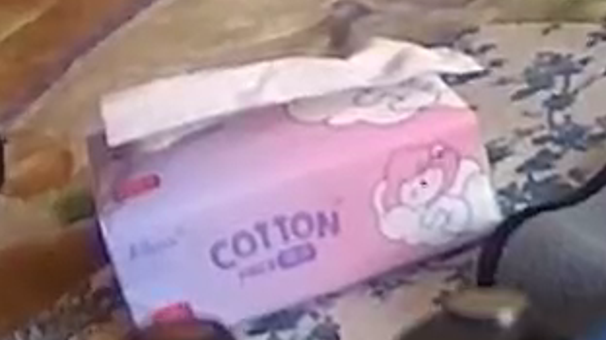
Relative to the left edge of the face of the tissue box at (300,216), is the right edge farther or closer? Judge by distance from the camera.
farther
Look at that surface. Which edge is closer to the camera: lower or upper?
the upper edge
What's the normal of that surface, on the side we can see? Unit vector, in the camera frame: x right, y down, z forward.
(0.17, 0.32, -0.93)
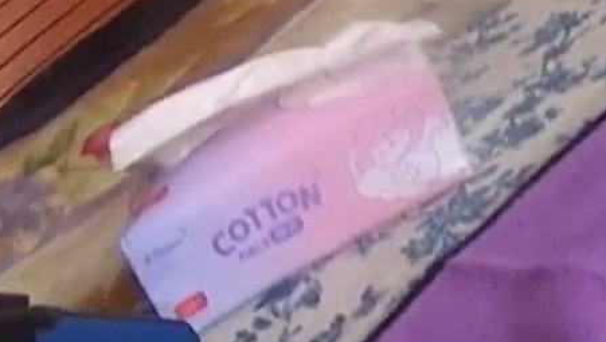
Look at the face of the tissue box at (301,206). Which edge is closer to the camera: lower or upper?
the upper edge
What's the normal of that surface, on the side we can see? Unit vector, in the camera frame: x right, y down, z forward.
(0.03, 0.36, -0.93)
